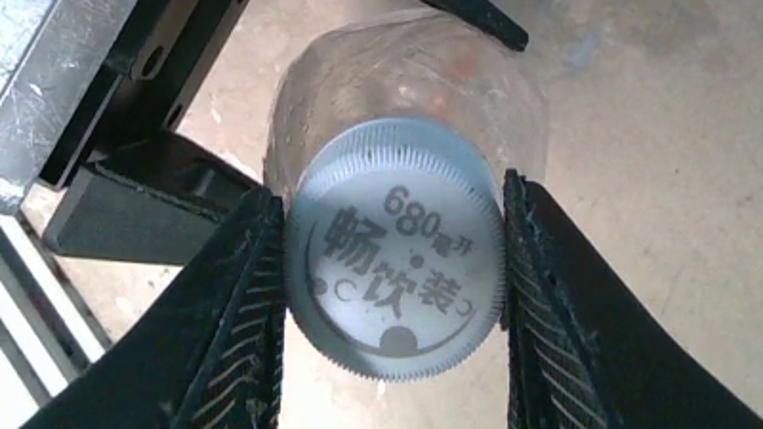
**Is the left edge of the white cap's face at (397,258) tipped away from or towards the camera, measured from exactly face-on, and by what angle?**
3 degrees towards

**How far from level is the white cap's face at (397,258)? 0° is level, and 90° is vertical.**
6 degrees

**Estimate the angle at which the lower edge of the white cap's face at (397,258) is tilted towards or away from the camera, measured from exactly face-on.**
17 degrees away

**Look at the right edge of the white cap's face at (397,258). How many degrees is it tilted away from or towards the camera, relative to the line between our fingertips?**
3 degrees away

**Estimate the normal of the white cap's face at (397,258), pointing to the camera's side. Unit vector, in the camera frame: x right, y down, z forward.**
x=0.03, y=0.24, z=-0.97

